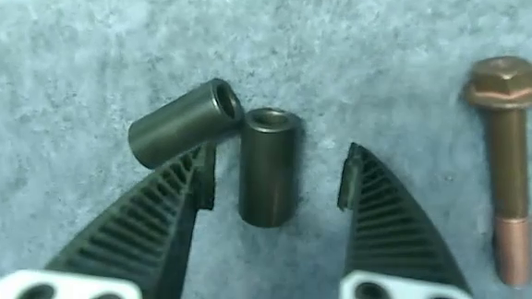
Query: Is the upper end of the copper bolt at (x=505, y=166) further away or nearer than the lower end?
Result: Nearer.
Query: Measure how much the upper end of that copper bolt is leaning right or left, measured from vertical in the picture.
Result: 4° left.
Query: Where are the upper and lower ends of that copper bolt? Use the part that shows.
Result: (x=496, y=56) and (x=511, y=285)
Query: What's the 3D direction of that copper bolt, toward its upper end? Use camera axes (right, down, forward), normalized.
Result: (-0.25, -0.84, -0.48)
